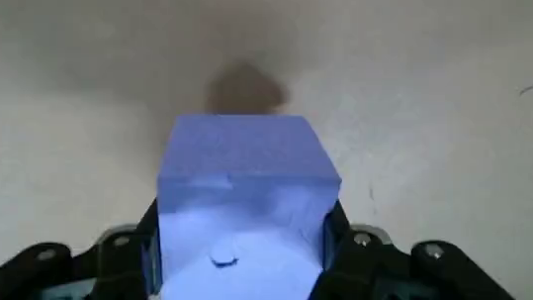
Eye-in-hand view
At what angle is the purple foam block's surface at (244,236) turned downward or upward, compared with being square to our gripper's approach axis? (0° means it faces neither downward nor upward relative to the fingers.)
4 degrees downward.
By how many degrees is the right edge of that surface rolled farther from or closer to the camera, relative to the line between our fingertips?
7 degrees farther from the camera.
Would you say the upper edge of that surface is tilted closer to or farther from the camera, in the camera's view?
Closer to the camera.
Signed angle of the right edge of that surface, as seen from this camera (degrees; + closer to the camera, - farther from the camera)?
-3
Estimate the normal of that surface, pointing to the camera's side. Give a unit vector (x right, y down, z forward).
[0.10, 0.39, -0.91]
